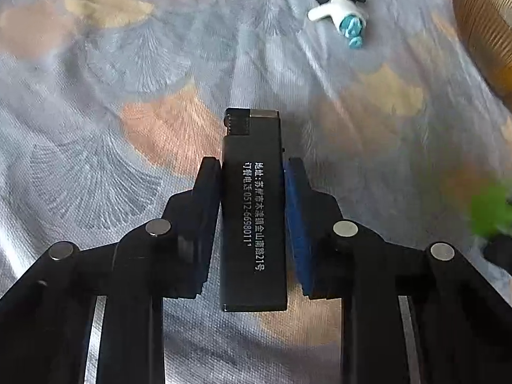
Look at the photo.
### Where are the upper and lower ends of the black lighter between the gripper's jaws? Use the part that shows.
[252, 108] and [252, 311]

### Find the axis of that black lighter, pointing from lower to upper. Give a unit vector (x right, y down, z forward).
(-0.01, -0.99, 0.16)

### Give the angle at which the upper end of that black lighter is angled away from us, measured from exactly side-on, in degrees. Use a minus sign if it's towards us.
7

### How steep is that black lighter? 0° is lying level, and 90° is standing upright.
9 degrees.

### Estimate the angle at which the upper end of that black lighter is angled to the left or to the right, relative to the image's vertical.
0 degrees.

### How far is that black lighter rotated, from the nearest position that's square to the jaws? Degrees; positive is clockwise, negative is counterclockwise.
0

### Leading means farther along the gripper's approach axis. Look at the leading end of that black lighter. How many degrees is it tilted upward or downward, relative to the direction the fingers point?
46 degrees up.

